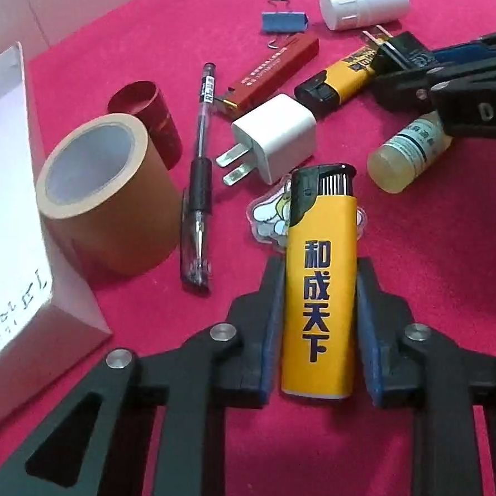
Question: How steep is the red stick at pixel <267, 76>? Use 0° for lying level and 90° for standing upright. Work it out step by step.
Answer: Ends: right <314, 34>; left <222, 119>
Axis, left to right (right, down, forward): x=0.56, y=-0.79, z=0.25
Up: x=-0.21, y=-0.43, z=-0.88
Result: 0 deg.

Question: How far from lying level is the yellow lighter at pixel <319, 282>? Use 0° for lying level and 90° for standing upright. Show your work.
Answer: Ends: lower <314, 399>; upper <324, 163>
Axis, upper to lower (right, down, forward): x=-0.10, y=0.98, z=-0.19
Up: x=-0.21, y=-0.43, z=-0.88
Result: 14 deg.

